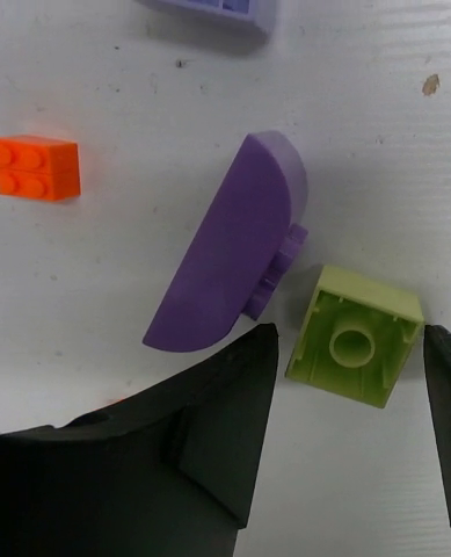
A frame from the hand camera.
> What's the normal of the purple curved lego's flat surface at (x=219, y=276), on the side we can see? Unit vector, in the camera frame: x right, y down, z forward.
(-0.25, 0.34, -0.91)
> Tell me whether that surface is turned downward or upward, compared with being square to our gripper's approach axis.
upward
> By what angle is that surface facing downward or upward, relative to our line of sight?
21 degrees downward
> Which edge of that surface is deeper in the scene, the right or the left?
the left edge
